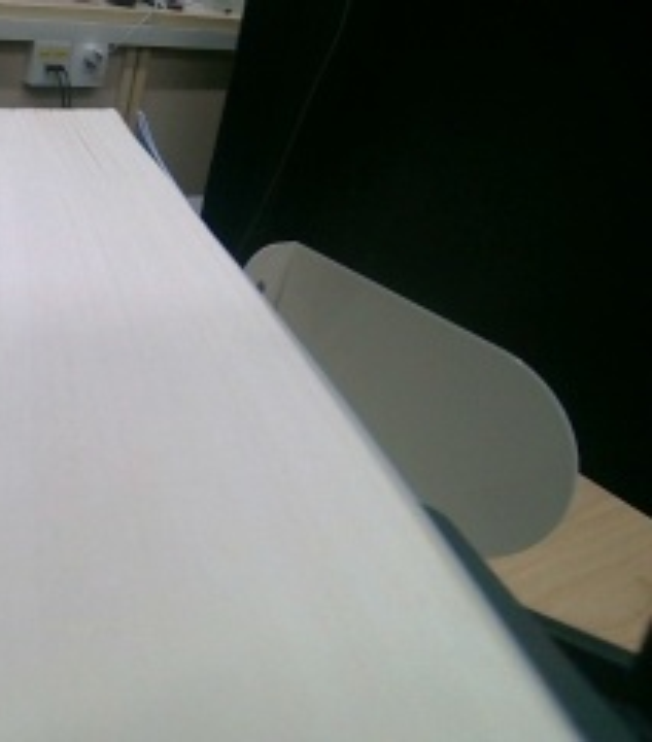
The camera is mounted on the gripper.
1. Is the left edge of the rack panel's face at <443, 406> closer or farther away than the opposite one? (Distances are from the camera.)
farther away
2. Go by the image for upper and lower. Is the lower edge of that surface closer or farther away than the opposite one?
farther away
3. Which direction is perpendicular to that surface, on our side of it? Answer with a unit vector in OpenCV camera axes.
[-0.65, 0.14, -0.75]
